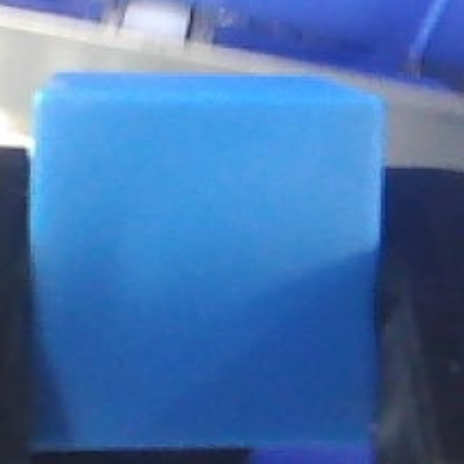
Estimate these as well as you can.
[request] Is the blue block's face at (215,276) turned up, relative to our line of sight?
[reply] Nope
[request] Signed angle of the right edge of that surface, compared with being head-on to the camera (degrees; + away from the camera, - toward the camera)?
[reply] 5
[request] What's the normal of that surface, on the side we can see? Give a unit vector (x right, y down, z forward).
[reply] [0.10, 0.32, -0.94]
